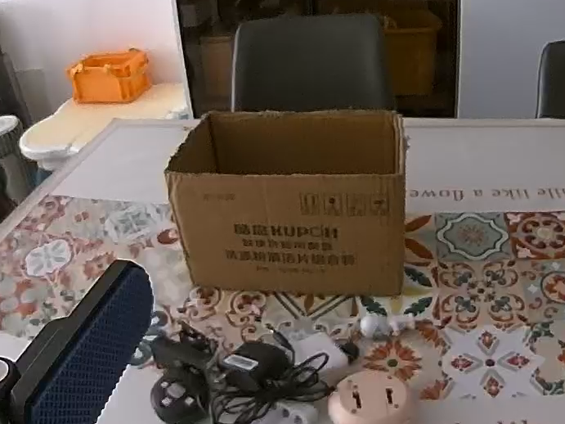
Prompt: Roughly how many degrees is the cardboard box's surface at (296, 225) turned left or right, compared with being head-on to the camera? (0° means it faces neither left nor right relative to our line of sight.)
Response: 11° left.

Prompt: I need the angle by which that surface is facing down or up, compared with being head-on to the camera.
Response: 37° down.

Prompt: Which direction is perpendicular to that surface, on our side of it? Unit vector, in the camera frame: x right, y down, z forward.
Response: x=-0.18, y=0.57, z=-0.80

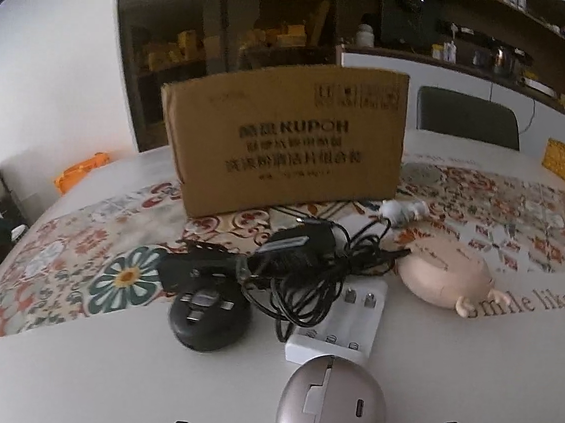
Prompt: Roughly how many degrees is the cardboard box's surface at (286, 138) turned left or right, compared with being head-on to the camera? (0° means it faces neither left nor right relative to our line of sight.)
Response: 8° right.

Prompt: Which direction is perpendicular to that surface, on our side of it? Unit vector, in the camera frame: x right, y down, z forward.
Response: x=0.13, y=0.45, z=-0.88

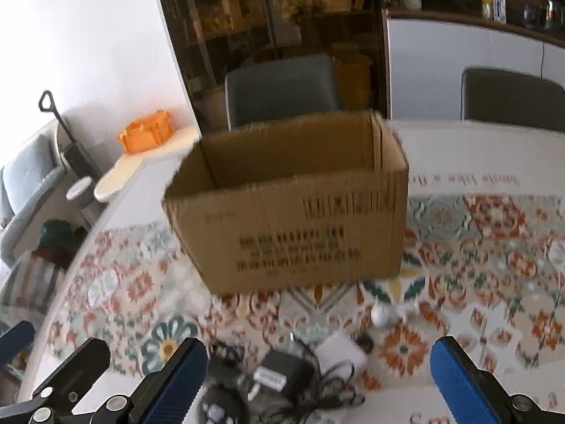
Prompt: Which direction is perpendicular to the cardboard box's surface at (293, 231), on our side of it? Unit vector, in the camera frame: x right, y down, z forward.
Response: x=-0.05, y=0.64, z=-0.77

